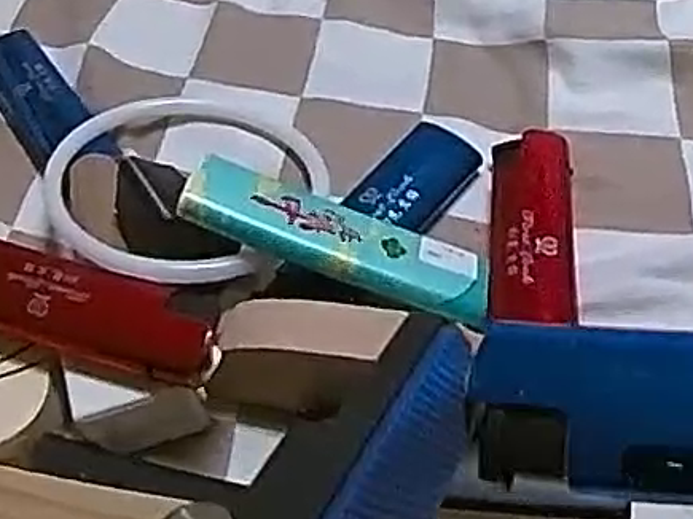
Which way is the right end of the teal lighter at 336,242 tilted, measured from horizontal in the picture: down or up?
down

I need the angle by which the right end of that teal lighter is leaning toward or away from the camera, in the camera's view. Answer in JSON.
{"direction": "away", "degrees": 2}

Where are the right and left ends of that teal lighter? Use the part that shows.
490,299 and 186,179

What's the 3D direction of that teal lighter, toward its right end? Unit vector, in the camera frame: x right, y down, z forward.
[0.94, 0.34, 0.05]

